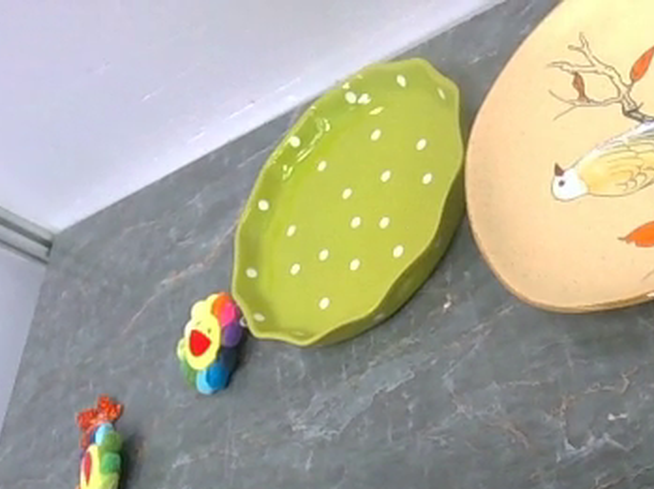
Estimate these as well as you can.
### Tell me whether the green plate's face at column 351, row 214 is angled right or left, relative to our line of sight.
Left.

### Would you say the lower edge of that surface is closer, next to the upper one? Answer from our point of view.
Yes.

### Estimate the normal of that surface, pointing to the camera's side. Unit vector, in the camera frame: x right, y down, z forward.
(-0.70, -0.45, -0.56)

